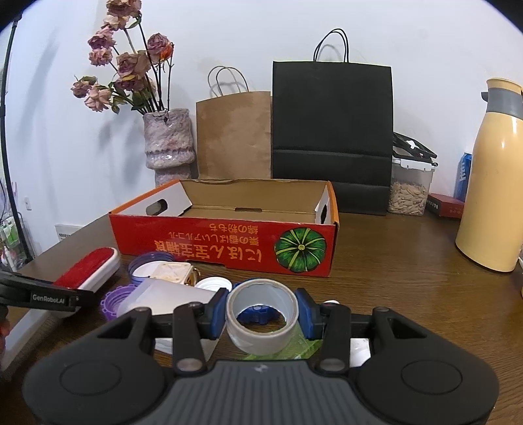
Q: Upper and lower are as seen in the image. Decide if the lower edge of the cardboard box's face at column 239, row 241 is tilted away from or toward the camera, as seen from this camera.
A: Away from the camera.
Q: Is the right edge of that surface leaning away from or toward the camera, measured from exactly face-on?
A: Toward the camera.
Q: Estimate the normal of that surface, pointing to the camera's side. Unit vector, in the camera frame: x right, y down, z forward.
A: x=-0.21, y=0.37, z=-0.90
